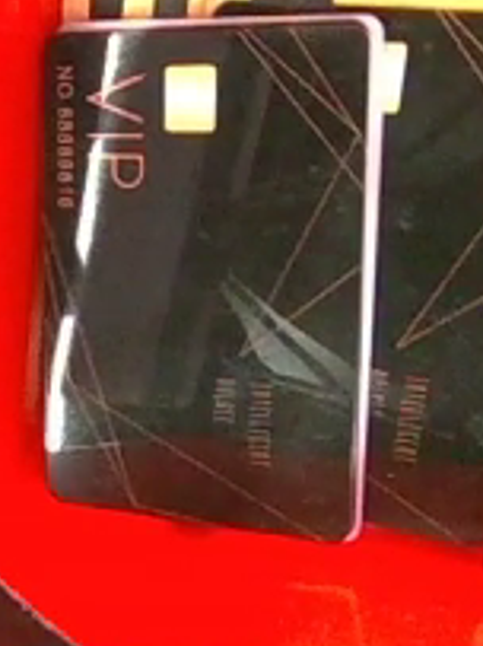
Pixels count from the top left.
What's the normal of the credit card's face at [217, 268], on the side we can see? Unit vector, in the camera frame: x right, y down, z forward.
[-0.20, 0.21, -0.96]

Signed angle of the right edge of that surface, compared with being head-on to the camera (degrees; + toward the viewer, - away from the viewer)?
12

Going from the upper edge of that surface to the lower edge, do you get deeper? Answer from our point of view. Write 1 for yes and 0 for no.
1

